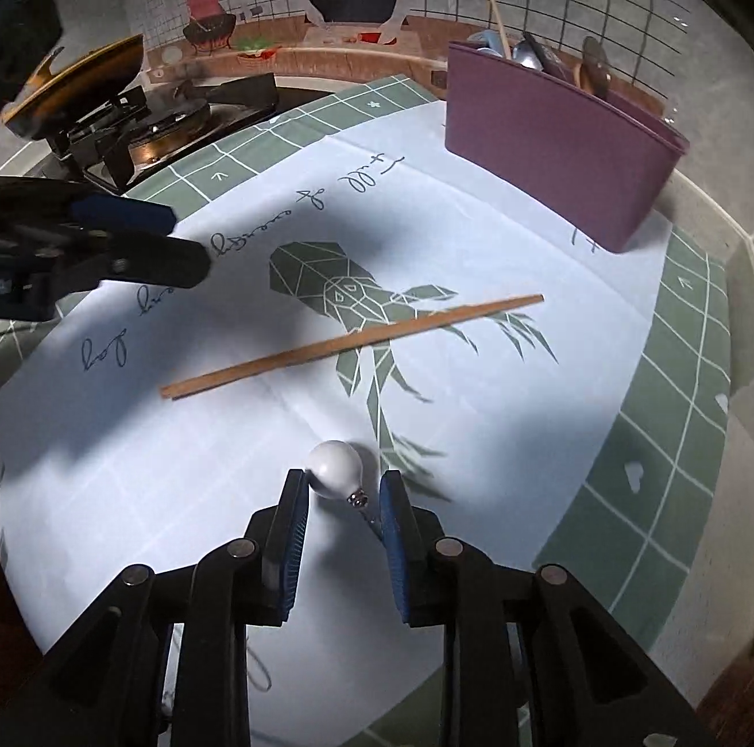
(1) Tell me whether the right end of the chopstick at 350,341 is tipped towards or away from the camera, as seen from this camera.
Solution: Away
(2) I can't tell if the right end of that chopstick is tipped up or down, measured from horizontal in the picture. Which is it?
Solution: Up
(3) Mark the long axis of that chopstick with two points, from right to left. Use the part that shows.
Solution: 542,296 and 161,396
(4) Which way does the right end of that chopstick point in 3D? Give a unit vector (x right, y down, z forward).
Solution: x=0.95, y=-0.26, z=0.17
